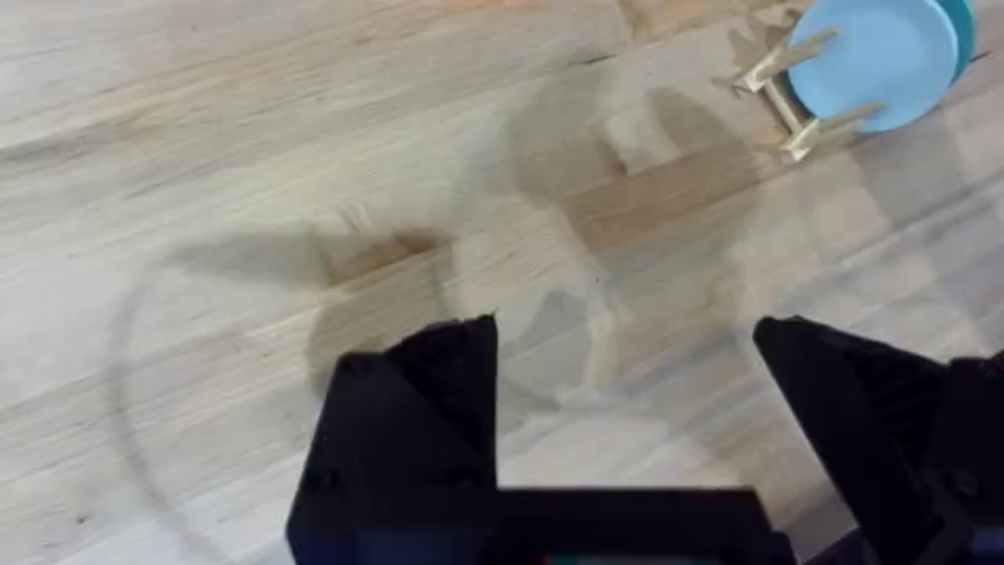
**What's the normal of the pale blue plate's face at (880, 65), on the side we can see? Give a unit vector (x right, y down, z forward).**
(-0.71, 0.59, -0.39)

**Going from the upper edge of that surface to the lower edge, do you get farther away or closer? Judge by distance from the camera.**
Farther away

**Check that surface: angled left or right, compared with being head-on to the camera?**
Left

